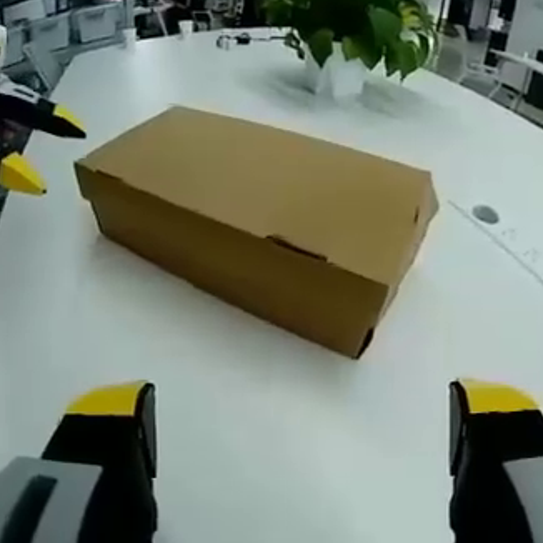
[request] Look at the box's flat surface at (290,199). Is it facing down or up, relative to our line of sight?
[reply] Up
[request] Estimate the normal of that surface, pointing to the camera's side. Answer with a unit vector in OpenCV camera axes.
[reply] x=0.01, y=-0.69, z=-0.73
